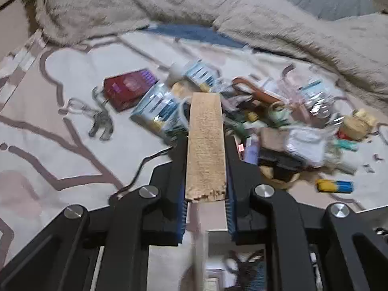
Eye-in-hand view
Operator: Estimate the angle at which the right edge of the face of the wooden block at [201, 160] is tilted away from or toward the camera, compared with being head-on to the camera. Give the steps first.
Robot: Normal (right, down, forward): x=-0.04, y=-0.66, z=-0.75
Result: 1 degree toward
